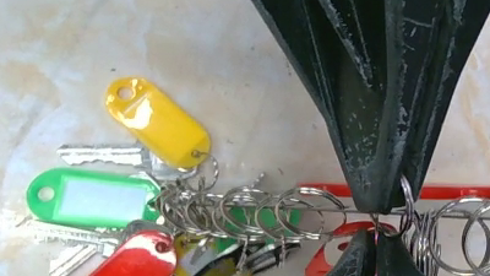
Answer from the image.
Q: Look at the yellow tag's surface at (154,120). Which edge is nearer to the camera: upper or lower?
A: lower
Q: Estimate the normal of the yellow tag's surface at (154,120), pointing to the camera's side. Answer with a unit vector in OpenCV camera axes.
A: [-0.01, -0.27, -0.96]
